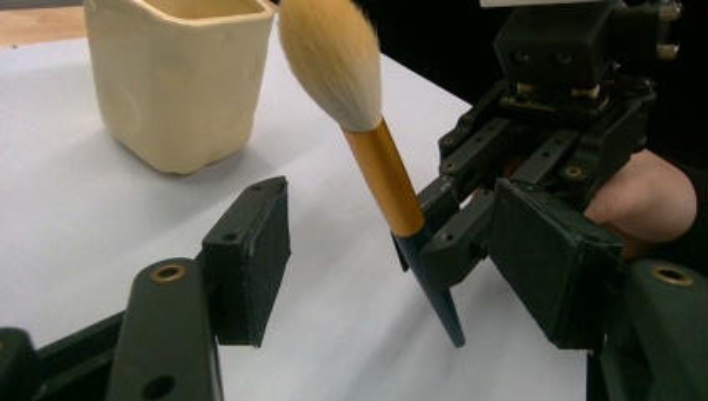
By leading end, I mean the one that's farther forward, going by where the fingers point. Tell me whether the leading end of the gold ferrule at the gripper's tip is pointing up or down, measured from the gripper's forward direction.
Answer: down
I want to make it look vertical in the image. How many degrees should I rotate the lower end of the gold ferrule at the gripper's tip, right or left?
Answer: turn it left by 25°
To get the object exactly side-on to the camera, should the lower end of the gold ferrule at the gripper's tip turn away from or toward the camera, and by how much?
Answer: turn it toward the camera by 42°
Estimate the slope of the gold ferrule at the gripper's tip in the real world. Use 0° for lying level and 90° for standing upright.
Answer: 49°
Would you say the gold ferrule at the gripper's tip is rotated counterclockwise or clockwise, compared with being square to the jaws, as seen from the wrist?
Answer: counterclockwise
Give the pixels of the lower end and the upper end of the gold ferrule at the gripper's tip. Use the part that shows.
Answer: [413, 234] and [361, 122]
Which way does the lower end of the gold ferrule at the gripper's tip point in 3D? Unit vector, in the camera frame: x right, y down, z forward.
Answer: [0.38, 0.65, 0.66]
